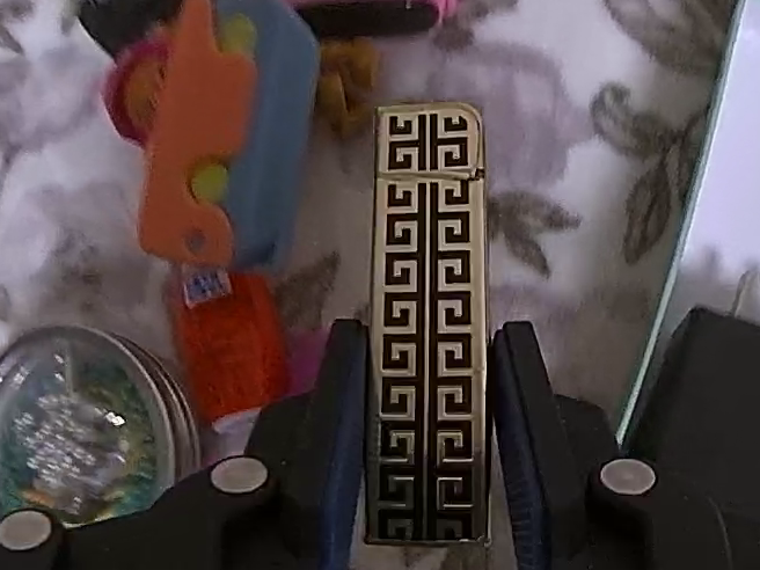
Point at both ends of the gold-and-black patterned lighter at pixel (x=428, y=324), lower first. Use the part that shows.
(x=426, y=543) and (x=429, y=103)
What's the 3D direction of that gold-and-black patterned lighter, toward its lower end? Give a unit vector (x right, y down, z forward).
x=-0.03, y=0.94, z=-0.34
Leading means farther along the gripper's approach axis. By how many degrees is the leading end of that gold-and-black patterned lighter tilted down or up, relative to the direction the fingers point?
45 degrees up
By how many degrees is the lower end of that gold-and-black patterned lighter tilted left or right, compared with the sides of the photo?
0 degrees
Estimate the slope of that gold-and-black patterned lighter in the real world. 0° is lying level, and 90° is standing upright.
5 degrees
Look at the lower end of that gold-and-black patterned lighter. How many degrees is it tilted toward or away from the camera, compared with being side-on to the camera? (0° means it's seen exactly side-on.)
18 degrees toward the camera
